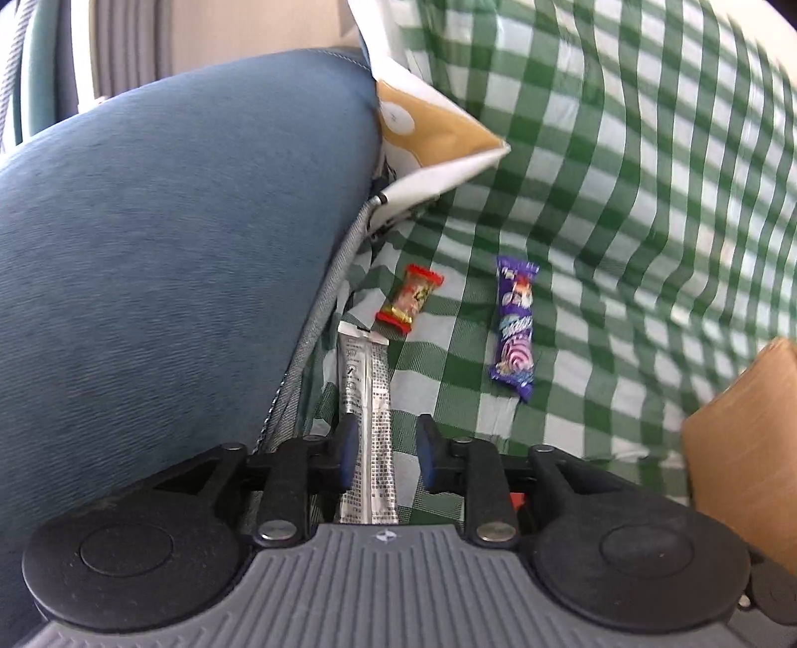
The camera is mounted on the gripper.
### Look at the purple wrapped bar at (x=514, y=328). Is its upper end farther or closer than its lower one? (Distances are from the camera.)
Farther

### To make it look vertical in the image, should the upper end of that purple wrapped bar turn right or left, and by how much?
0 degrees

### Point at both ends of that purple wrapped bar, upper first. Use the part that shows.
(x=512, y=255) and (x=513, y=402)

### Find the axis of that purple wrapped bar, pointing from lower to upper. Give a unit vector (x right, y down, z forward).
(0.15, -0.85, 0.50)

